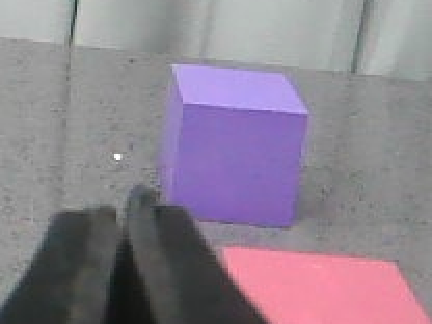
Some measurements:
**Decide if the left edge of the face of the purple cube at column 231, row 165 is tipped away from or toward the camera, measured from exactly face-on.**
toward the camera

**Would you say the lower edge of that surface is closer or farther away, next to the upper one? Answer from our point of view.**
farther away

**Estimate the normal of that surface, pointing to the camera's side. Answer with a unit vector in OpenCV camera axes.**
x=0.12, y=0.41, z=-0.90

